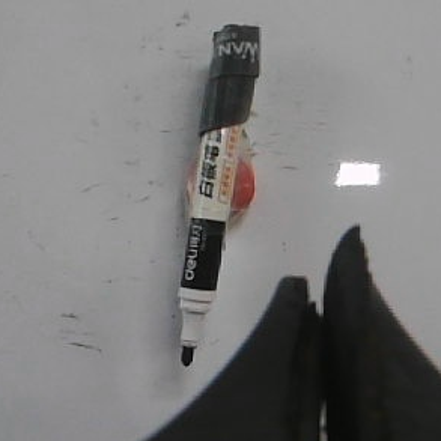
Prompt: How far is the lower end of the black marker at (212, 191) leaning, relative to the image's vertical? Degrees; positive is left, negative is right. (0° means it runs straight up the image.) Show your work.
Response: Ends: lower (183, 364); upper (240, 24)
Result: 10

